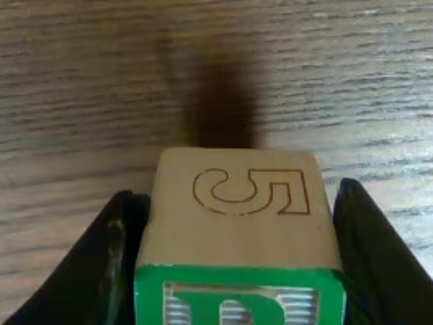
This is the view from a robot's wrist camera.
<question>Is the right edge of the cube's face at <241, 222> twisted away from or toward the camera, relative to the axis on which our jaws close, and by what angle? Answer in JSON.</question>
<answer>{"direction": "toward", "degrees": 1}</answer>
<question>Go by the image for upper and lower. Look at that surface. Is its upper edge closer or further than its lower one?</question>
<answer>Further</answer>
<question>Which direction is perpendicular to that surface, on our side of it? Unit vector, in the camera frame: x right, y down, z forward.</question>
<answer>x=-0.01, y=-0.77, z=-0.64</answer>
